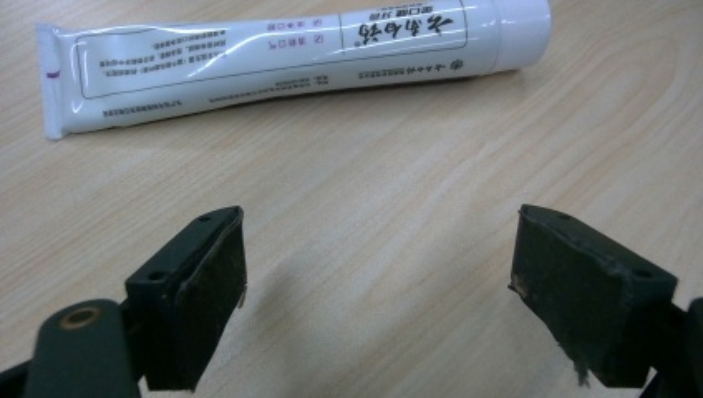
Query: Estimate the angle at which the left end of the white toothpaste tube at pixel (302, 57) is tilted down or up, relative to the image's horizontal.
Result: Down by 5 degrees
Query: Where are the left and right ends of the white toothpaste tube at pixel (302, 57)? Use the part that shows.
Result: (23, 83) and (549, 35)
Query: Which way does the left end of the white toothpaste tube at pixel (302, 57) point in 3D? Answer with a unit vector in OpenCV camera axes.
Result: (-1.00, 0.07, 0.05)
